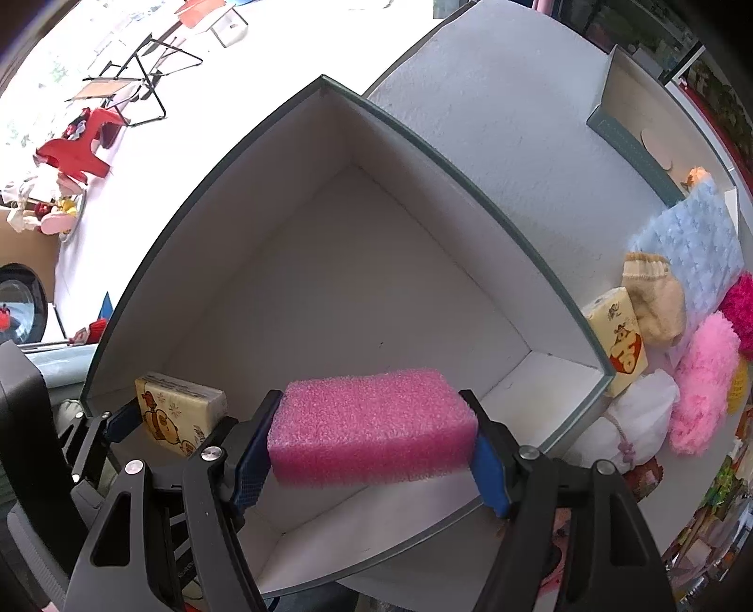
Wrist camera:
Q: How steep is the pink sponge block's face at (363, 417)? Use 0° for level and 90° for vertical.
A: 72°
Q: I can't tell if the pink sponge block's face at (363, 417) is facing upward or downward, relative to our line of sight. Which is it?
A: upward
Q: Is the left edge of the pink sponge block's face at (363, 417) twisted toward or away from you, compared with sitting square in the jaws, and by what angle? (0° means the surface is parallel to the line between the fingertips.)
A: away from me by 3°
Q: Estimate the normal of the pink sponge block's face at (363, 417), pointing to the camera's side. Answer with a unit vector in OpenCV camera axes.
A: [-0.04, -0.96, -0.27]
